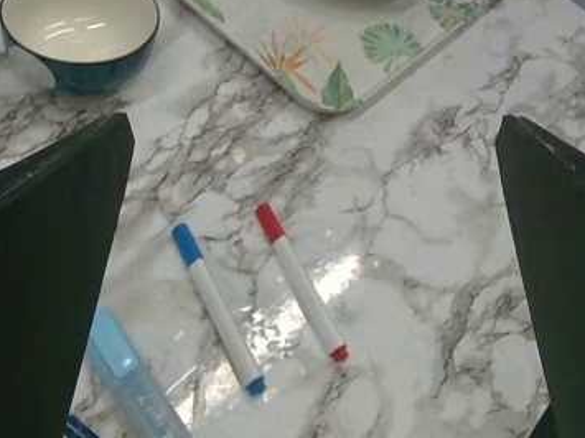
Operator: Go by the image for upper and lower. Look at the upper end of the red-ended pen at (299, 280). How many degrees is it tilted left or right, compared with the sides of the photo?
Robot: Left by 27 degrees
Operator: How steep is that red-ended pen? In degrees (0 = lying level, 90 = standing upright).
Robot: 4 degrees
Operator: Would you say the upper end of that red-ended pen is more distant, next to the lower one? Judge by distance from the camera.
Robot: Yes
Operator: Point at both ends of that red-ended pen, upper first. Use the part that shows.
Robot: (260, 204) and (341, 362)
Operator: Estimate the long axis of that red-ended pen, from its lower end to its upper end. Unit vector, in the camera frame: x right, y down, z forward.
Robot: x=-0.46, y=-0.84, z=0.29
